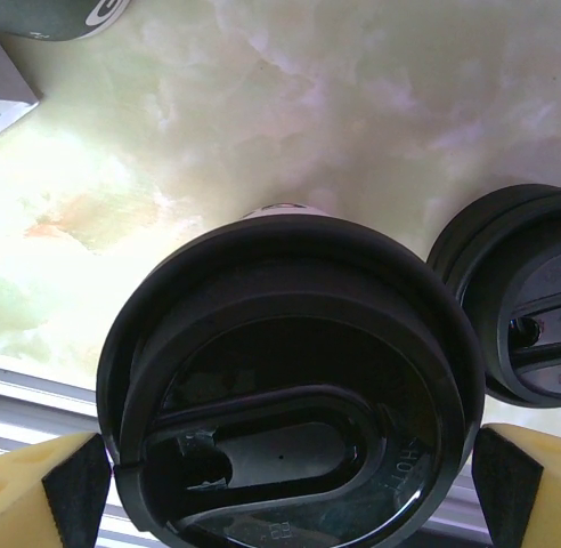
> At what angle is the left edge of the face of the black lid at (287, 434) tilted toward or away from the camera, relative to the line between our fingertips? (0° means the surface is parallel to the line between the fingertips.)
3 deg toward
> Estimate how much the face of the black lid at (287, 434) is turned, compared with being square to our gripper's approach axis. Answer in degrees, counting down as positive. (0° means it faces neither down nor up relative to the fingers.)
-5
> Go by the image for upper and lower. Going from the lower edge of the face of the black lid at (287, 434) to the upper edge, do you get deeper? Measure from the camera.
no
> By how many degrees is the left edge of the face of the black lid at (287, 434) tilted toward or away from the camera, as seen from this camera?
5 deg toward
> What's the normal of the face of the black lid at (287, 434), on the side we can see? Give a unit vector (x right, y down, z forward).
(0.05, 0.33, -0.94)
